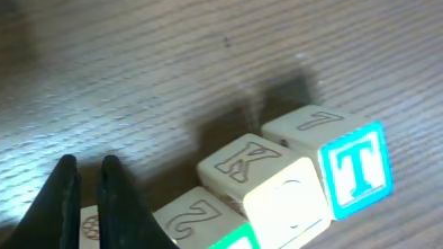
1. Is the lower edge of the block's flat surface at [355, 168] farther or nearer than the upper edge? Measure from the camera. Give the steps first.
Normal (right, down, forward): [0.55, 0.24, -0.80]
Result: Farther
